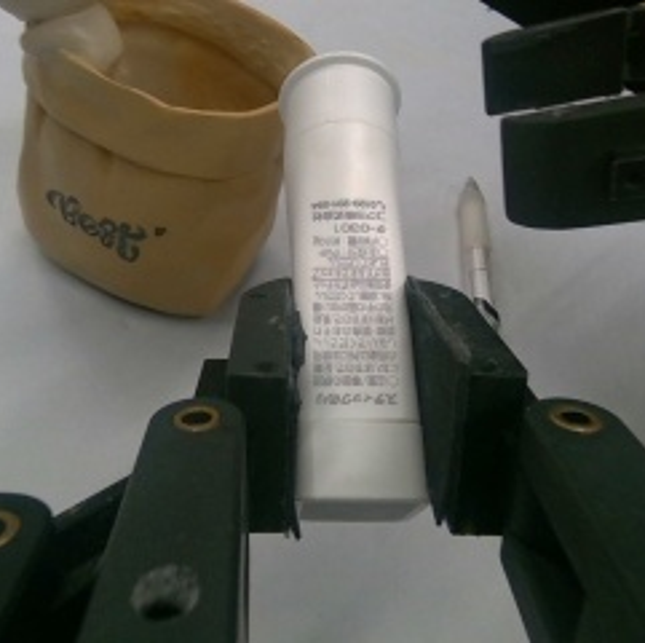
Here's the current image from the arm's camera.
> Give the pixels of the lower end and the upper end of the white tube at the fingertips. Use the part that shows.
(x=364, y=520) and (x=330, y=54)
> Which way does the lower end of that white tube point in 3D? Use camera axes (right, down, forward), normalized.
[0.05, 0.93, -0.36]
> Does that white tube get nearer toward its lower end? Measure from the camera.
yep
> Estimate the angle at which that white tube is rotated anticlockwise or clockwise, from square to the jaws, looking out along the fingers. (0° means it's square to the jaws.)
anticlockwise by 2 deg
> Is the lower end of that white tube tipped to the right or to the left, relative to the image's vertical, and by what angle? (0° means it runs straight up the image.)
right by 4 deg
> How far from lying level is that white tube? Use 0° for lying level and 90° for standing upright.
18 deg
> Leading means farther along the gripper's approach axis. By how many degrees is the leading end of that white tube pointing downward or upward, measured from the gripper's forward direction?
up by 51 deg
